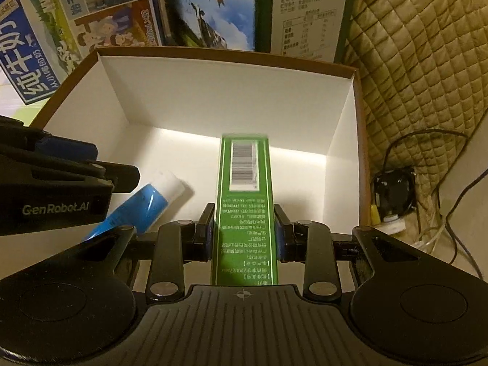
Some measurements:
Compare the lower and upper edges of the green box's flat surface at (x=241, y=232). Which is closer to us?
lower
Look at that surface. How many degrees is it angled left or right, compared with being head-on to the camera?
2° left
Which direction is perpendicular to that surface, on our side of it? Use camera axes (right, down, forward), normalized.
x=-0.03, y=-0.48, z=-0.88
